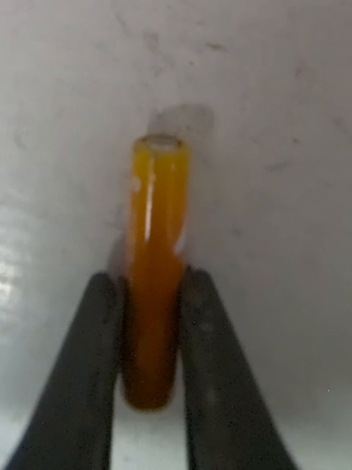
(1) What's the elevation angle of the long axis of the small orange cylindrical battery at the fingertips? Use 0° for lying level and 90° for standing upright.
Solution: 1°
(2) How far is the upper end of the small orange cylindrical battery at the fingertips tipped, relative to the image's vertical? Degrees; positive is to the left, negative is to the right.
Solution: -3
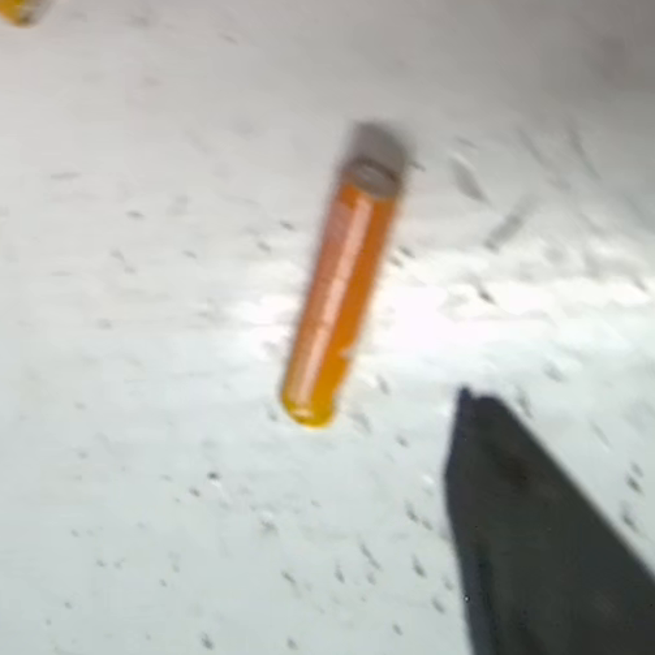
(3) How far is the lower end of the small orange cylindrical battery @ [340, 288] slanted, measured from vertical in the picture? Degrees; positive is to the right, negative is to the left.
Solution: -15
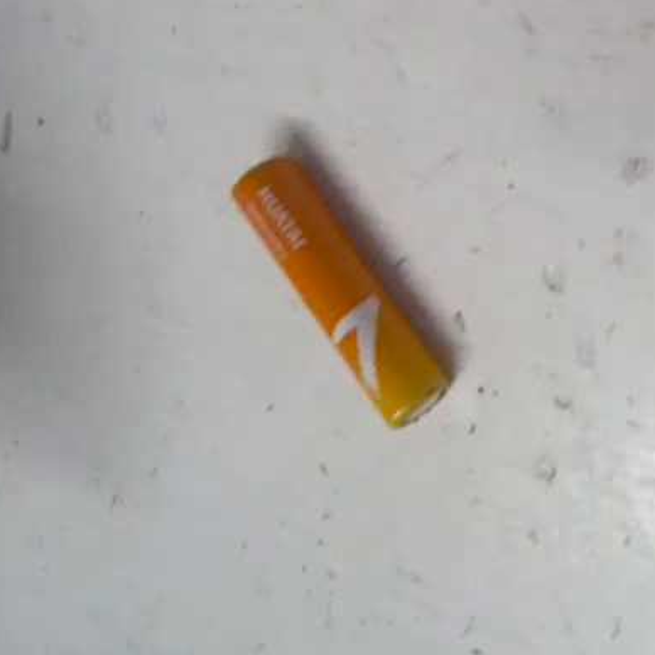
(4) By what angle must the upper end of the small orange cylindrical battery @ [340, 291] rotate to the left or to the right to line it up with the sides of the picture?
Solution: turn it 35° right
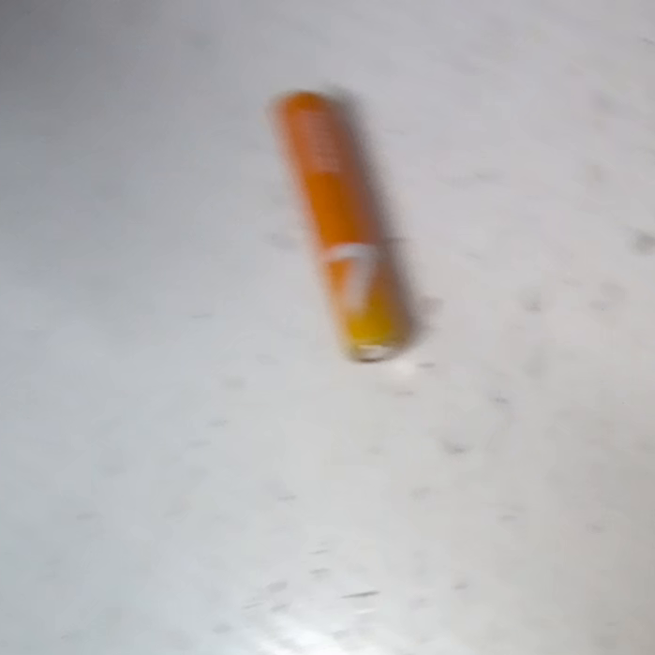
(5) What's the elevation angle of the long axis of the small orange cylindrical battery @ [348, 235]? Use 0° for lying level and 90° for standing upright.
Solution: 2°
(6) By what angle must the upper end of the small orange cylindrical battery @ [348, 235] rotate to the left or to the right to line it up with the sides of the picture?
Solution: turn it 15° right
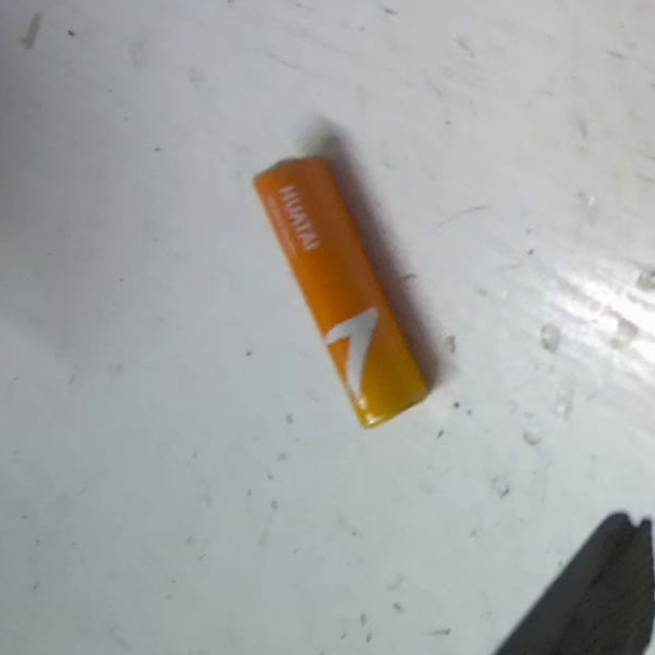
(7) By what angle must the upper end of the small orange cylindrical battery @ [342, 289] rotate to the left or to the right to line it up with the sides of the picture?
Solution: turn it 24° right
